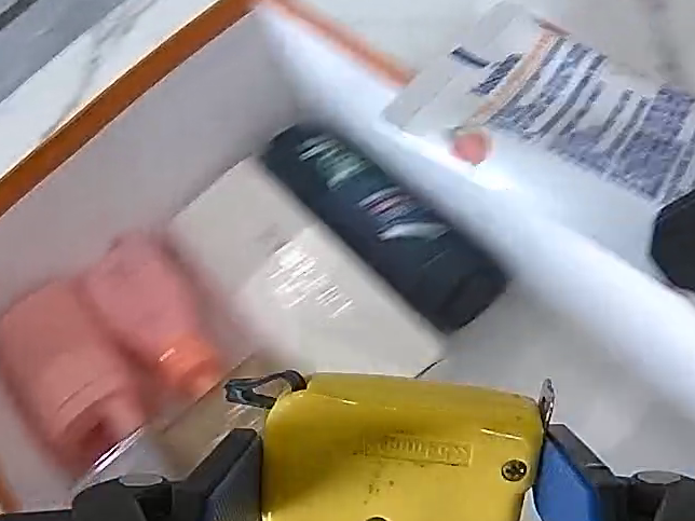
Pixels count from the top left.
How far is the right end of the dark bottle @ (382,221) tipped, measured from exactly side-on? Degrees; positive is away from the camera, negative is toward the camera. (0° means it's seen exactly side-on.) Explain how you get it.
Ends: right (485,313); left (279,129)
Axis, left to right (right, down, forward): [0.60, 0.58, -0.55]
Result: -34
